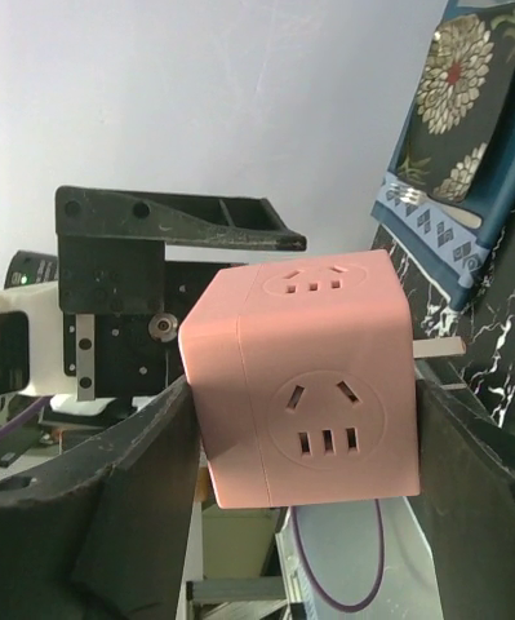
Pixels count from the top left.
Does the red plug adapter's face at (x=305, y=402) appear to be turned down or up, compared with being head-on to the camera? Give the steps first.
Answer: Normal (right, down, forward): x=-0.14, y=0.31, z=-0.94
Result: down
